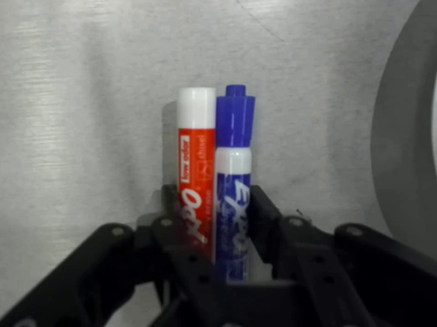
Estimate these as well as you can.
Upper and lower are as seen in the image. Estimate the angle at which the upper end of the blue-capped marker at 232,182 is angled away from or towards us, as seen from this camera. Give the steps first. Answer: Ends: upper 235,84; lower 229,282
Axis, lower to upper (right, down, forward): (0.03, -1.00, -0.09)
Result: towards us by 9°
